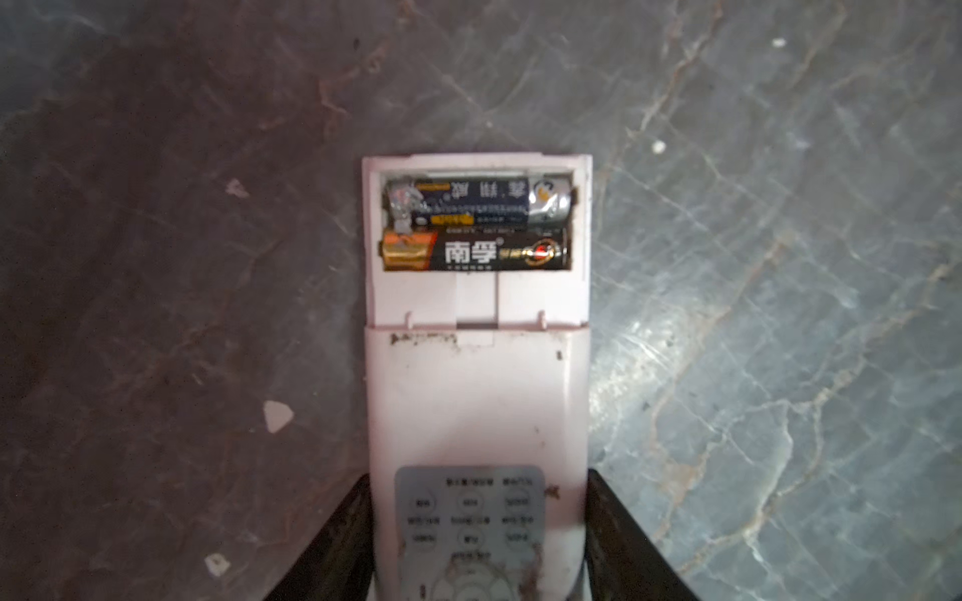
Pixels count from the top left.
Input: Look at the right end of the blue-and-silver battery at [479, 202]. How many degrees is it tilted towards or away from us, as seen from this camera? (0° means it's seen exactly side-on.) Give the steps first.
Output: Ends: right [572, 200]; left [387, 204]
Axis, left to right (right, down, forward): x=1.00, y=-0.02, z=0.02
Result: away from us by 1°
